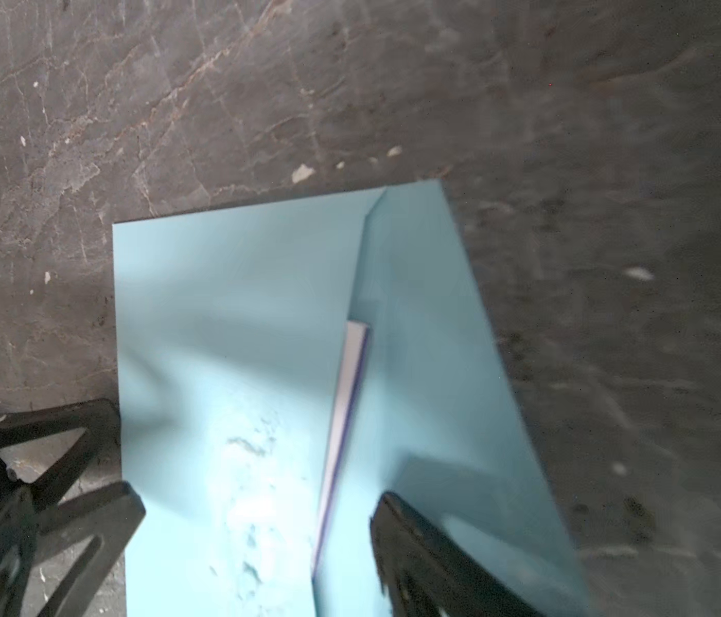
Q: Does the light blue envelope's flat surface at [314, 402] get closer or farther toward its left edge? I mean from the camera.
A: Farther.
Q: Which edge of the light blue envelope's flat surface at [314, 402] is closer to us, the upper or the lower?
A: Upper.
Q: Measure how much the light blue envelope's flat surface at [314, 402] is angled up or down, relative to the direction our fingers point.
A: Up by 22°.
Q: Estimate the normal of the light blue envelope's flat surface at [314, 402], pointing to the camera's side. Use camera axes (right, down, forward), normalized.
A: x=-0.13, y=0.07, z=-0.99
